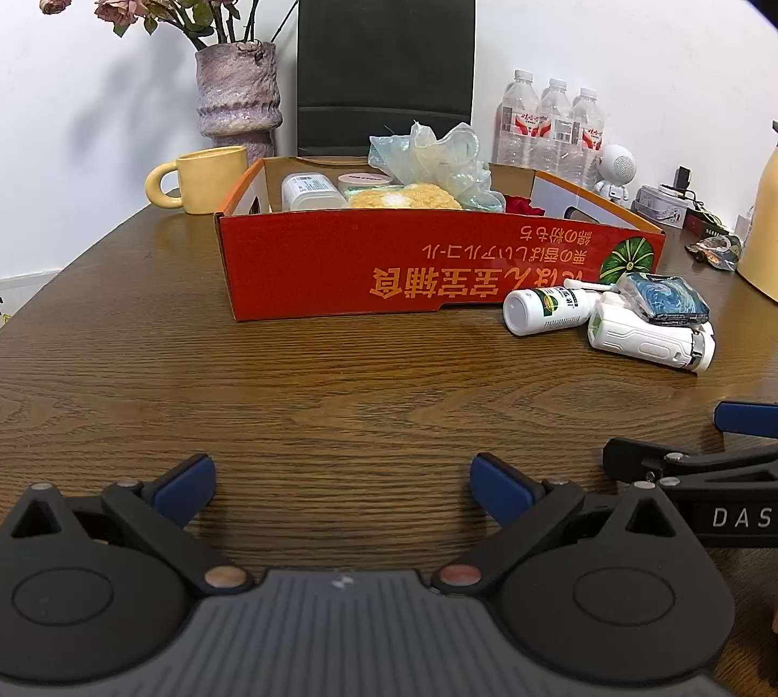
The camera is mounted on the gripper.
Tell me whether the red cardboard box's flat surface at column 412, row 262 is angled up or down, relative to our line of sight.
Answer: down
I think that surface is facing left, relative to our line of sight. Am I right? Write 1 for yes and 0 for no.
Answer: 0
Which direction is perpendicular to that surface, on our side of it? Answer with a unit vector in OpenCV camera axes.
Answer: x=0.16, y=0.60, z=-0.79
